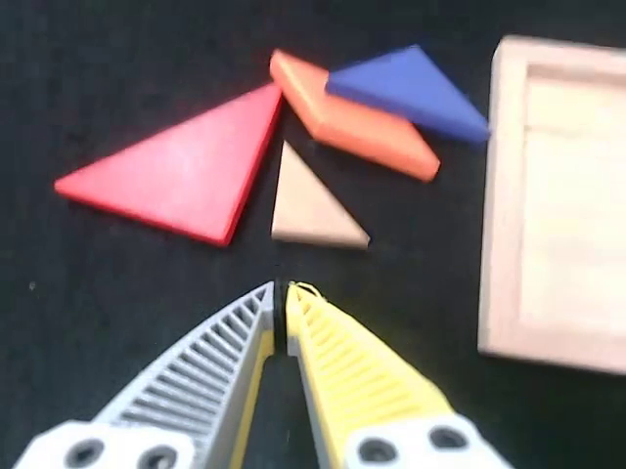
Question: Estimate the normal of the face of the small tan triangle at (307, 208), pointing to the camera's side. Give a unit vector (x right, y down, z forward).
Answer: (0.05, -0.30, -0.95)

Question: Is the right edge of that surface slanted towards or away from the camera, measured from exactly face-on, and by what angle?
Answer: 2 deg away

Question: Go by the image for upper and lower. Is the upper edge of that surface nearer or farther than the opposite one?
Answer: Farther

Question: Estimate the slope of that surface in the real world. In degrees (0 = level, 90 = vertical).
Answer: 2 deg

